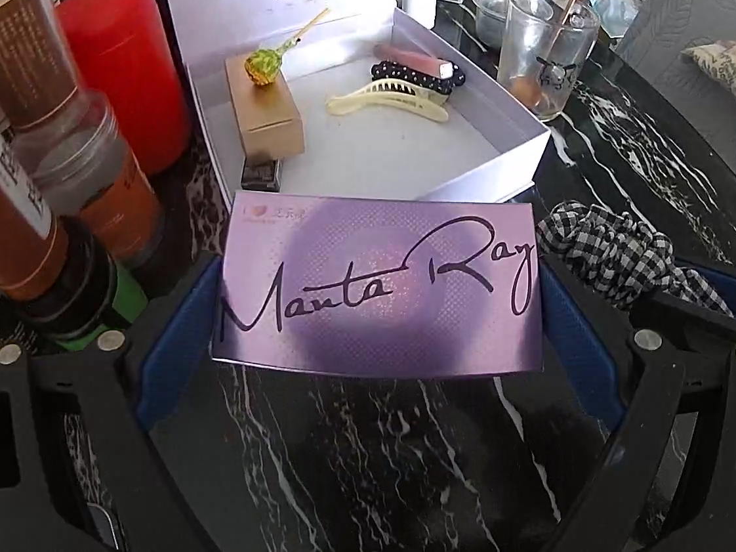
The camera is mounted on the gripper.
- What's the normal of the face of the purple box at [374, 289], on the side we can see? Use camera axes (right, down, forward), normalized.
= [-0.02, -0.19, -0.98]
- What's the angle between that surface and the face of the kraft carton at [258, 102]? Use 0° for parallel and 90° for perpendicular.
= 15°.
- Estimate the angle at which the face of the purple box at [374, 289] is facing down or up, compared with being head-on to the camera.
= Up by 9°.
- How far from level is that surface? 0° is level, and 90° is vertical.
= 16°.
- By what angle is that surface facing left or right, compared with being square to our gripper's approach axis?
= Left by 1°.
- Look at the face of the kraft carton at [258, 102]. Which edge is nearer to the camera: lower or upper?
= The lower edge.
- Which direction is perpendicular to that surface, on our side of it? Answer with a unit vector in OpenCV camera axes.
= [0.02, -0.44, -0.90]
